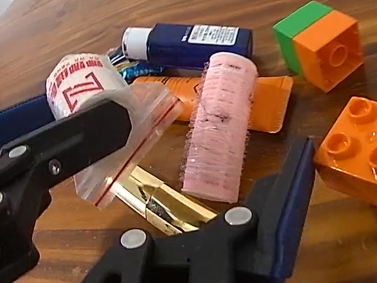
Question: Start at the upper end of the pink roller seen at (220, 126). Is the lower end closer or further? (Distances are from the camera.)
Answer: closer

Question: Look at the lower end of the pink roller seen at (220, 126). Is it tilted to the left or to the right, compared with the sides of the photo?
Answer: left

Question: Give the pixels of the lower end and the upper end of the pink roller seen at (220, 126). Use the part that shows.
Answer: (209, 199) and (235, 54)

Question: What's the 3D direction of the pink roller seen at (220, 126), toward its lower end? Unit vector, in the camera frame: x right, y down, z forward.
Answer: x=-0.21, y=0.95, z=-0.23

